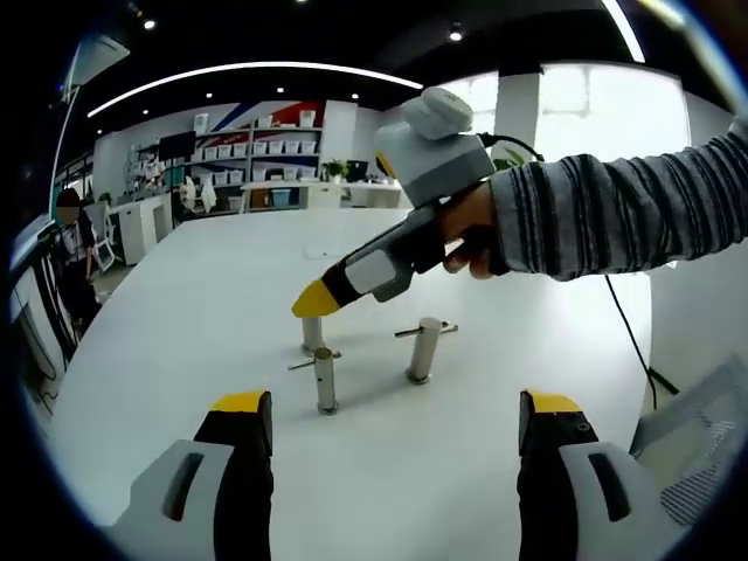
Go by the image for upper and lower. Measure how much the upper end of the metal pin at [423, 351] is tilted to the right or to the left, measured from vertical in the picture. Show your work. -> Ends: upper [432, 318]; lower [415, 383]
Result: 15 degrees right
